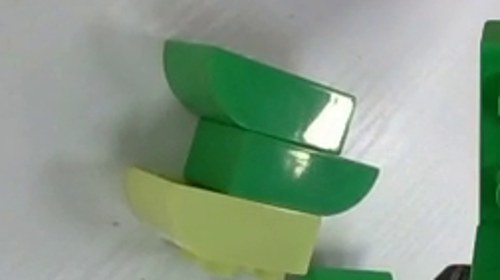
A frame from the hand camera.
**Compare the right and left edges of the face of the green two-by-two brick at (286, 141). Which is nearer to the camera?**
the left edge

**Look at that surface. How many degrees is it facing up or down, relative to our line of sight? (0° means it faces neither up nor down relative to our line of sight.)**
8° down

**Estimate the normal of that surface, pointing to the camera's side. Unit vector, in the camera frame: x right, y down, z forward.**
x=0.44, y=0.13, z=-0.89

